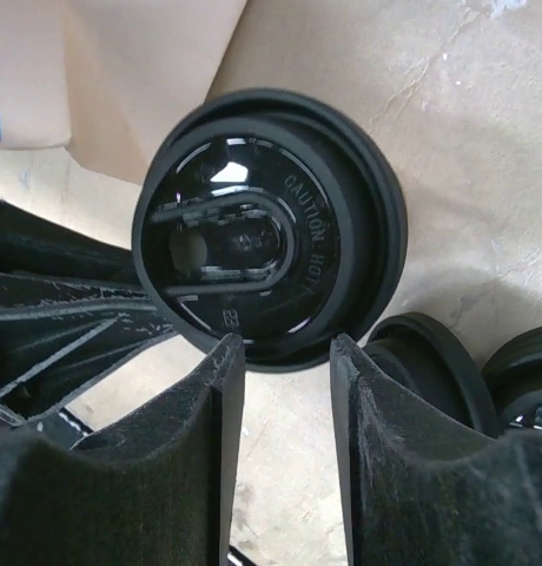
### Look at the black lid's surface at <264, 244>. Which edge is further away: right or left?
Left.

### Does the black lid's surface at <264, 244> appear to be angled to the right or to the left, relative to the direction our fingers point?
Left.

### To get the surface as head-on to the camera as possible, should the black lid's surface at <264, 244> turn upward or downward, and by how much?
Turn it 9 degrees up.

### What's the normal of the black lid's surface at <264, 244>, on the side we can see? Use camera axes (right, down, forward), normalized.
x=-0.38, y=0.21, z=-0.90

